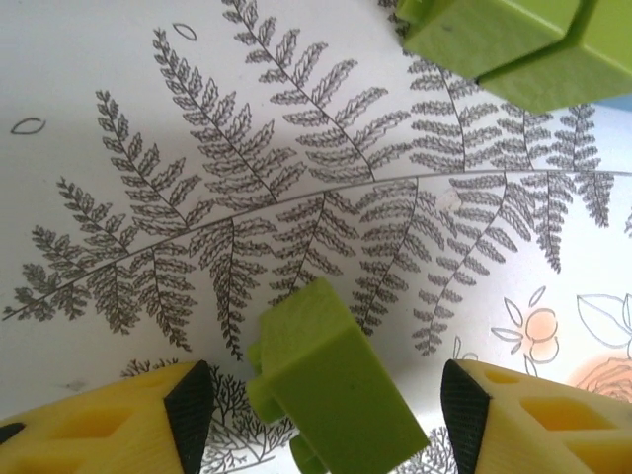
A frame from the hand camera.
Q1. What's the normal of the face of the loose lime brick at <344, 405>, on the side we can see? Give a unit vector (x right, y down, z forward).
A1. x=0.16, y=0.15, z=-0.98

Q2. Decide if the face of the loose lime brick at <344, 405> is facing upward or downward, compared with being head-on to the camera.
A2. down

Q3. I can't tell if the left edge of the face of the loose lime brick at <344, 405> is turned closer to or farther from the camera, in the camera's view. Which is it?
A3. closer

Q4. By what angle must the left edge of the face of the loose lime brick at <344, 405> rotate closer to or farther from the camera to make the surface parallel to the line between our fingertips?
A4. turn it farther from the camera by 10°

